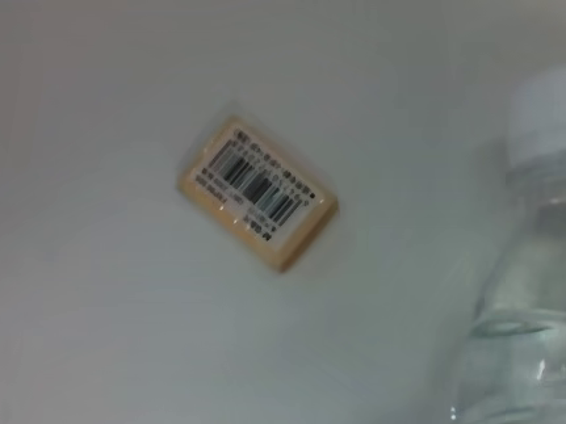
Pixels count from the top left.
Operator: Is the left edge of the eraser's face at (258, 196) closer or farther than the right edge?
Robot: farther
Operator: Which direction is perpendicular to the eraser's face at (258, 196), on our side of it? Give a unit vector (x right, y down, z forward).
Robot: x=-0.13, y=-0.16, z=-0.98
